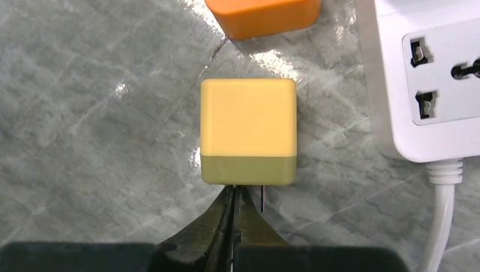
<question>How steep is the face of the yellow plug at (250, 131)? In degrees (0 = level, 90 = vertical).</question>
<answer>7 deg</answer>
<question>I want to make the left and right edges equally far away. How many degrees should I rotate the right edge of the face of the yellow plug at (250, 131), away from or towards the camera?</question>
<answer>Turn it away from the camera by 3 deg</answer>
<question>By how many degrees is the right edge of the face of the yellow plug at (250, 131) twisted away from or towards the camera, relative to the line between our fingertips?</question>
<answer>Towards by 3 deg</answer>
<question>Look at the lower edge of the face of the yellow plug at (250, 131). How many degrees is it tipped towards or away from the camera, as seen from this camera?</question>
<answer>Away by 1 deg</answer>
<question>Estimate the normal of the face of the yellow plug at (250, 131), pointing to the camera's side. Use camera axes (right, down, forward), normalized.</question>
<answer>[-0.09, 0.02, -1.00]</answer>
